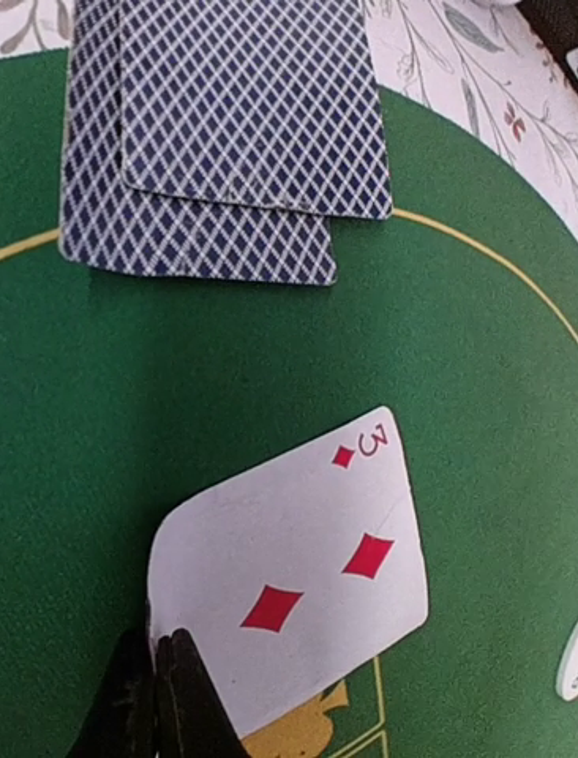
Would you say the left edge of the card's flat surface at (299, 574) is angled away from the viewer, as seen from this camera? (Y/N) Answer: N
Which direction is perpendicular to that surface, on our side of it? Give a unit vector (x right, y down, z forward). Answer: x=0.56, y=0.00, z=-0.83
